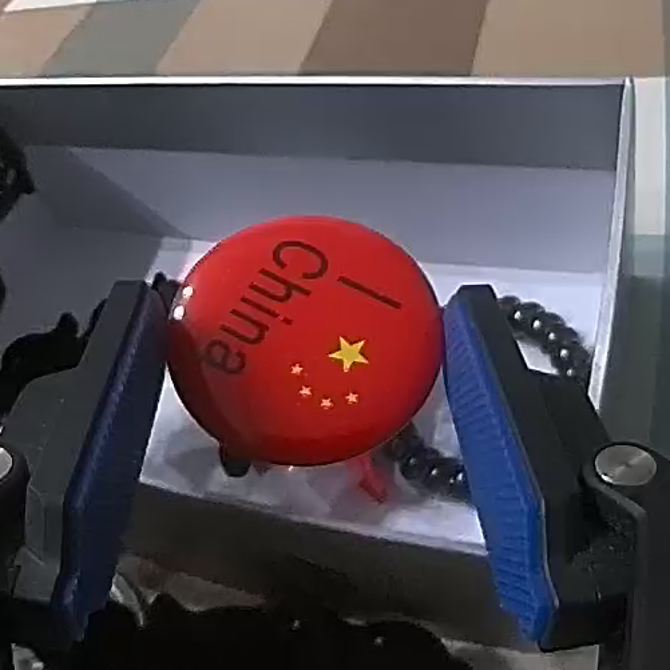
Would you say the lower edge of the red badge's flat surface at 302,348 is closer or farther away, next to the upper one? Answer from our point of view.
Closer

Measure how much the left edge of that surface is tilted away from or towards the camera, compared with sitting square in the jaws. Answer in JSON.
{"direction": "towards", "degrees": 1}

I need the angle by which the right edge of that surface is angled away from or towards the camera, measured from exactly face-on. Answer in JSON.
{"direction": "away", "degrees": 1}

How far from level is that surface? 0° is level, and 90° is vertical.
24°

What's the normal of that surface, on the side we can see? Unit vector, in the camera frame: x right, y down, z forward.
(0.06, -0.30, -0.95)

